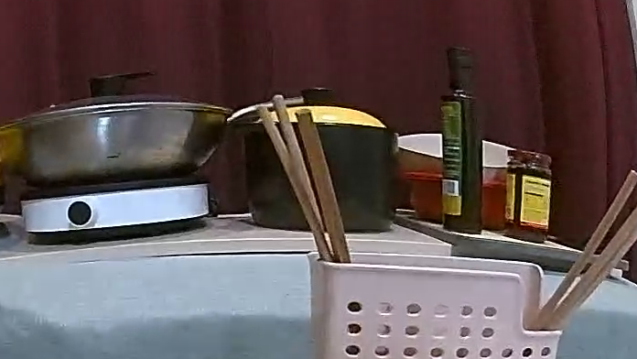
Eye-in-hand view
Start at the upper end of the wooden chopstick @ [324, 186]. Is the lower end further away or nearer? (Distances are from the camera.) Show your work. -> Ends: lower [342, 263]; upper [302, 109]
Axis, upper to lower (right, down, forward): (0.22, 0.92, 0.32)
Result: further away
